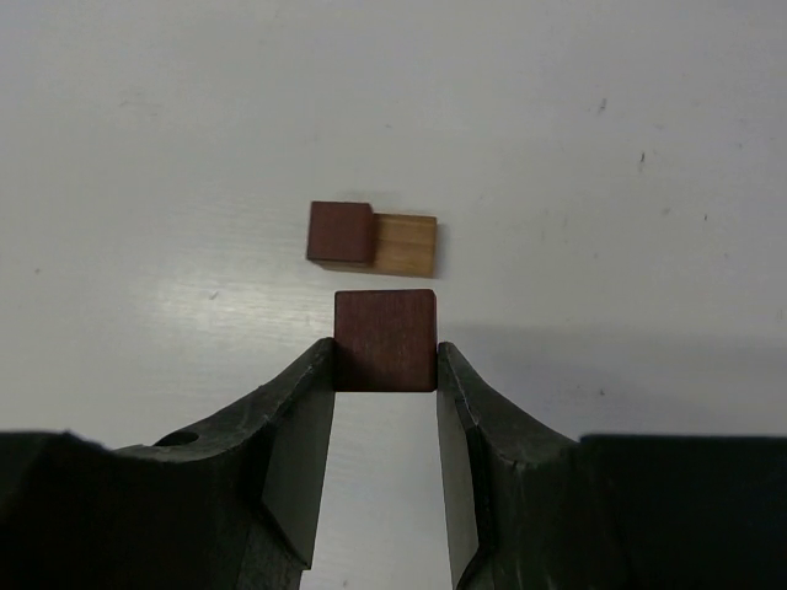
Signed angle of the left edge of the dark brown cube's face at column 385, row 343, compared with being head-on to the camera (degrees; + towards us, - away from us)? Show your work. Normal (right, down, forward): (-0.11, -0.20, -0.97)
Result: -7
